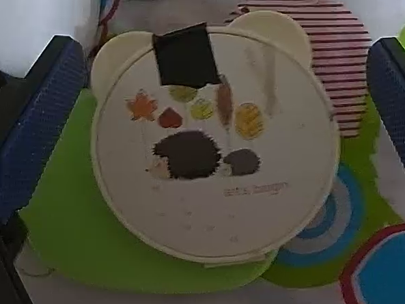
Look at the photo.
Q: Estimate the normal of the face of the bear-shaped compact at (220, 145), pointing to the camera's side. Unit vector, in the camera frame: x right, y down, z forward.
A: x=-0.10, y=0.04, z=-0.99
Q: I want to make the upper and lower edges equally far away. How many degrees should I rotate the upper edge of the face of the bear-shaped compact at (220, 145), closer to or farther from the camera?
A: Turn it 1° farther from the camera.
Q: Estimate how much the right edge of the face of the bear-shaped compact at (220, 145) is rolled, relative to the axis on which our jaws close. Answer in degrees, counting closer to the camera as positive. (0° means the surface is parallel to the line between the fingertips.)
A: 3
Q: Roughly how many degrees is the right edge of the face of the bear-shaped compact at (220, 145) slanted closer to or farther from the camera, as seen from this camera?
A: 3° closer.
